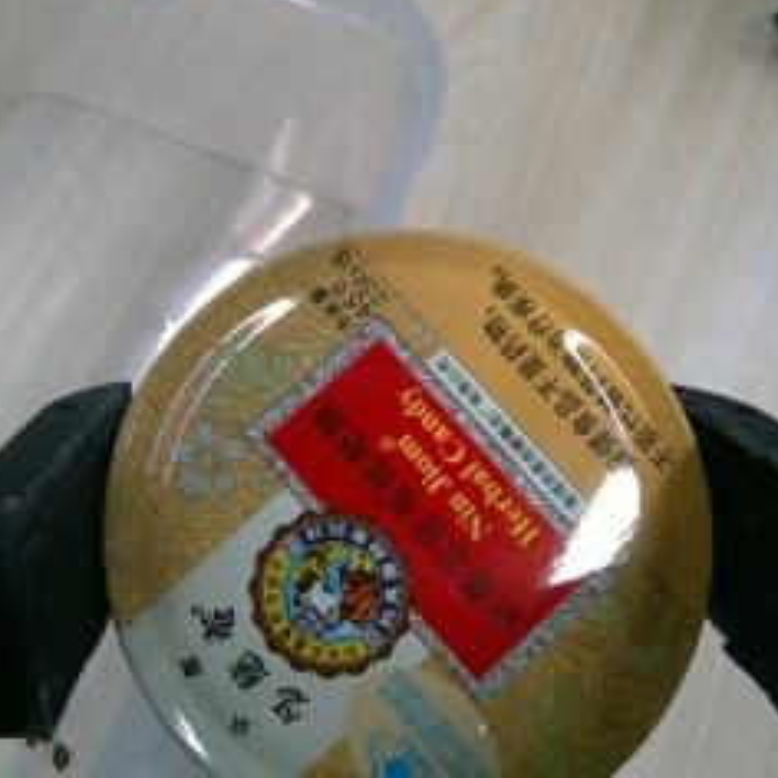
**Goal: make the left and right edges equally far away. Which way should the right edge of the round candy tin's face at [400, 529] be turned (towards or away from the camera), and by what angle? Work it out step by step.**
Normal (right, down, forward): [0.09, -0.11, -0.99]
Result: Turn it 6° towards the camera

